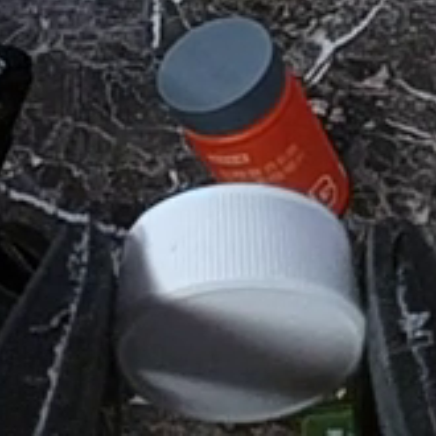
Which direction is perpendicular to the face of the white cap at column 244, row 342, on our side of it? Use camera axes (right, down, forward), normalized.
[0.02, 0.67, -0.74]
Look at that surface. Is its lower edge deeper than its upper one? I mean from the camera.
Yep
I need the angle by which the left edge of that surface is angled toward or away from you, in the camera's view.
Toward by 4 degrees
